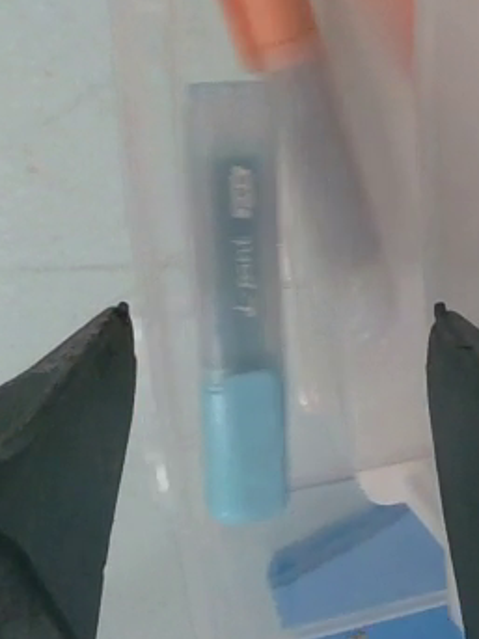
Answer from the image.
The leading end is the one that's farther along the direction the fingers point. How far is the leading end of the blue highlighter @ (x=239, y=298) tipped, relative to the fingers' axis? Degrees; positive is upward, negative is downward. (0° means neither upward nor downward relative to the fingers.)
48

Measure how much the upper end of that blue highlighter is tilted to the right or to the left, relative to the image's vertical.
to the left by 2°

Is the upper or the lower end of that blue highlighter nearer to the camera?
the upper end

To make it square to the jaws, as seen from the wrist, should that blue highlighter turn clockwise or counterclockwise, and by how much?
turn it clockwise by 2°

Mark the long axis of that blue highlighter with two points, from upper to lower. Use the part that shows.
(x=230, y=81) and (x=249, y=523)

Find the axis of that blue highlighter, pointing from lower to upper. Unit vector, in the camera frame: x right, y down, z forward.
x=-0.04, y=-0.96, z=-0.26

